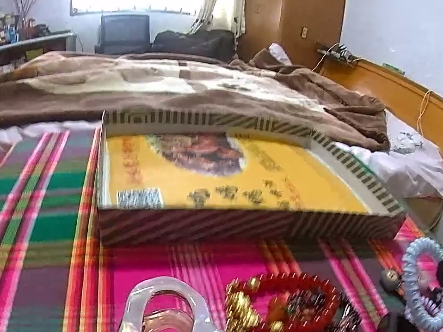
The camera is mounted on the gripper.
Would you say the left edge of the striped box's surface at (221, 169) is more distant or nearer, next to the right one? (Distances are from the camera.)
nearer
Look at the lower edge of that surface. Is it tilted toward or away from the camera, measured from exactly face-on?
toward
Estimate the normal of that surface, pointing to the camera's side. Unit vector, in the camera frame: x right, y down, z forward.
[0.19, -0.88, -0.44]
